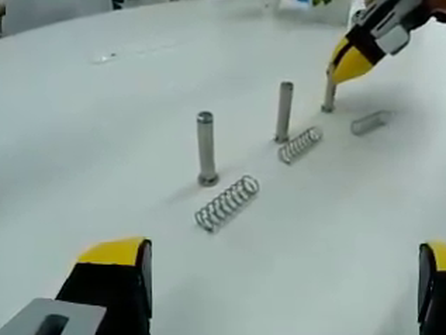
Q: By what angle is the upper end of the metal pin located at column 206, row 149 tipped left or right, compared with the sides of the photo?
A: 3 deg left
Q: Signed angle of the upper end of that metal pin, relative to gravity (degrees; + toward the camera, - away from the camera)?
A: 2
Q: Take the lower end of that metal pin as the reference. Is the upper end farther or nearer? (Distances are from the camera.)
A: nearer
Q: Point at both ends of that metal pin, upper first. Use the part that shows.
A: column 204, row 111 and column 208, row 186
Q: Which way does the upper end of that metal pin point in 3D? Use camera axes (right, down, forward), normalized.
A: x=-0.01, y=-0.76, z=-0.65
